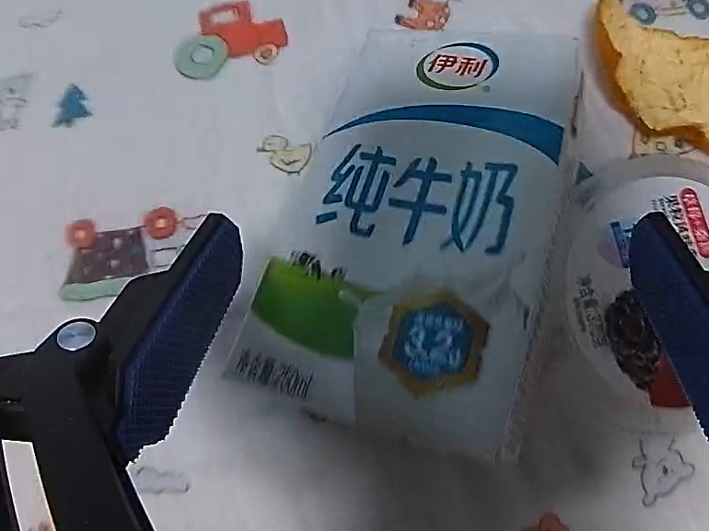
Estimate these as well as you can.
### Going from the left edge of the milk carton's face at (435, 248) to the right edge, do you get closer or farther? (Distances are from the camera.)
Closer.

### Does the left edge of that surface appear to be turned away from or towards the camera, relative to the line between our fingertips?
Away from the camera.

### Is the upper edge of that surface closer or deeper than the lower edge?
Deeper.

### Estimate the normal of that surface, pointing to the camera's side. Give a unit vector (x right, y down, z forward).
[-0.33, -0.35, -0.87]

